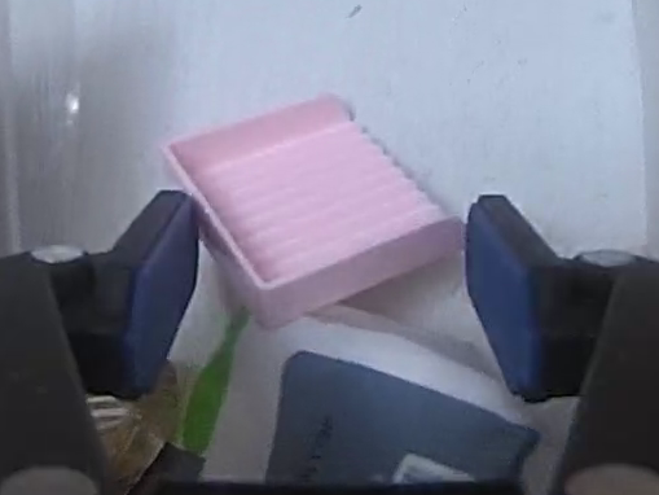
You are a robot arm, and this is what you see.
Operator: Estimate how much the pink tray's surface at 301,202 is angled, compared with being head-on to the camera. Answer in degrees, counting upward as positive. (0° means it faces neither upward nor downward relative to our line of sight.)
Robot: 41
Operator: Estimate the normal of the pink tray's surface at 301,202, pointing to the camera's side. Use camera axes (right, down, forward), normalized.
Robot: x=0.03, y=-0.62, z=-0.78
